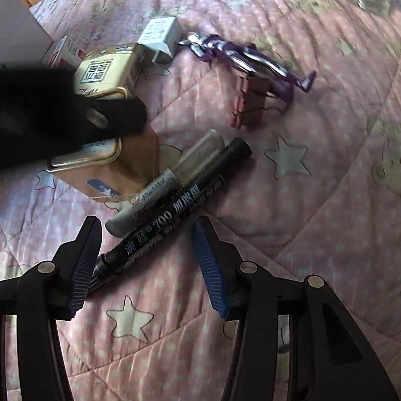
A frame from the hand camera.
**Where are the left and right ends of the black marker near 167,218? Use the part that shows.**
82,287 and 246,143

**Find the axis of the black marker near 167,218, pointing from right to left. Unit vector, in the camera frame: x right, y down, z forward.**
[-0.73, 0.67, -0.10]

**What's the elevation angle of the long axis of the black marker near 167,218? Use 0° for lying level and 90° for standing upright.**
1°

